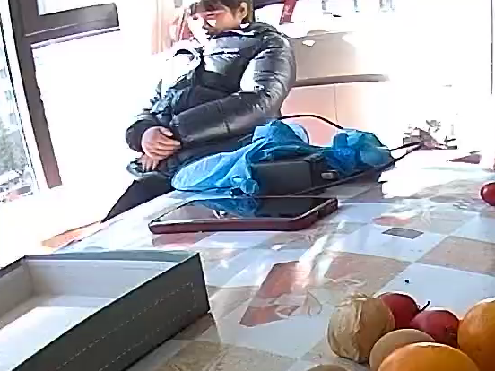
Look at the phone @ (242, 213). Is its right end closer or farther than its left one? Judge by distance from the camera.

Closer

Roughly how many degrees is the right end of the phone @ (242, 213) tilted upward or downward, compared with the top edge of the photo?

3° up

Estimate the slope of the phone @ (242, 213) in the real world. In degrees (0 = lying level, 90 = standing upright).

0°

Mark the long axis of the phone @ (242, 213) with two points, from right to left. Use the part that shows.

(337, 212) and (148, 221)

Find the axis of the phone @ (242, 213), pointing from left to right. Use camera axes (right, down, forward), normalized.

x=0.88, y=-0.04, z=-0.48

